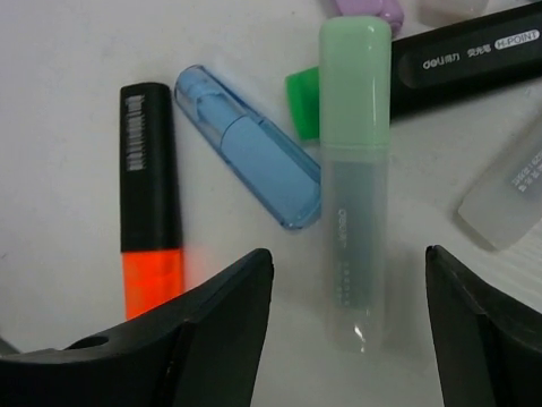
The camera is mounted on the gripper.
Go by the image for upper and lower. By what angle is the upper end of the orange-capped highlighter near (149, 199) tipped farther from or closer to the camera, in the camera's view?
6° farther
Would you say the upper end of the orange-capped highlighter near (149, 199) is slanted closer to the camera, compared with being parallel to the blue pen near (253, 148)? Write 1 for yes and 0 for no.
1
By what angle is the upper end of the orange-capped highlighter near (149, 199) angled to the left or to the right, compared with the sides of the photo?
4° left
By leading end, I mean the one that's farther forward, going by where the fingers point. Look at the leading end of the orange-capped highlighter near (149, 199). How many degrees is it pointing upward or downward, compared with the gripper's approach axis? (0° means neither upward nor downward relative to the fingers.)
37° up
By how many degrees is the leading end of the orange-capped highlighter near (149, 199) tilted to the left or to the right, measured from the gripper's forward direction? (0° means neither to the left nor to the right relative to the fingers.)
6° left
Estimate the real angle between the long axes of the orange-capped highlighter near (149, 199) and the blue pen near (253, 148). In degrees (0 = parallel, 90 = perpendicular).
40°
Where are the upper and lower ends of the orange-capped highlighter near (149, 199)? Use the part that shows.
(141, 82) and (157, 314)
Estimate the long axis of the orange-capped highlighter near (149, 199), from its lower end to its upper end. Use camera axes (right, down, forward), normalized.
(-0.09, -0.99, 0.07)
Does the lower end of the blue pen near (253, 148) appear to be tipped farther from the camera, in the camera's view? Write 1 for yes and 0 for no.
0
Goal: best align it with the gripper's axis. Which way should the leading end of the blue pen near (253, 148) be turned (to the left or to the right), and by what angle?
turn it 45° right
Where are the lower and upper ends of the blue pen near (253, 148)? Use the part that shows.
(318, 217) and (181, 73)
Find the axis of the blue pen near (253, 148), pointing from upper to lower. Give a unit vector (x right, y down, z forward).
(0.63, 0.69, -0.35)
